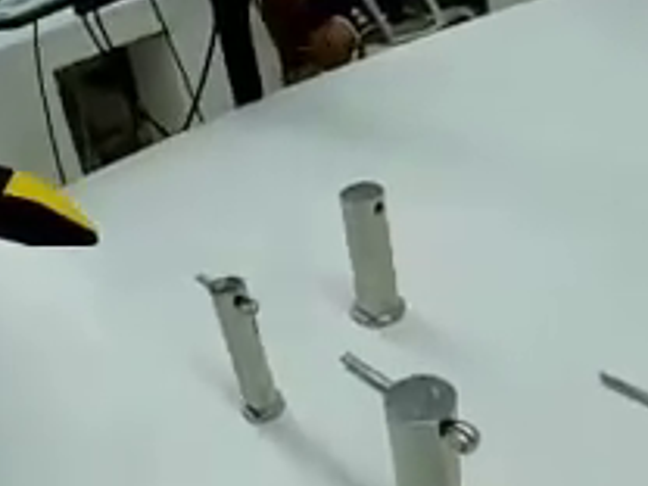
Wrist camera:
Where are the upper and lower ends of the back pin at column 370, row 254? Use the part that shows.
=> column 360, row 181 and column 380, row 326
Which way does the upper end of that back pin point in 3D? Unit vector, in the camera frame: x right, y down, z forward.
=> [-0.15, -0.86, -0.49]
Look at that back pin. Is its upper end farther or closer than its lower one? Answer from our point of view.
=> Closer
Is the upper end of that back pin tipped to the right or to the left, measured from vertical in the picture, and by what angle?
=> 8 degrees to the left
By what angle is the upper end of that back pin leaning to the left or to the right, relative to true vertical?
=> 1 degree to the right
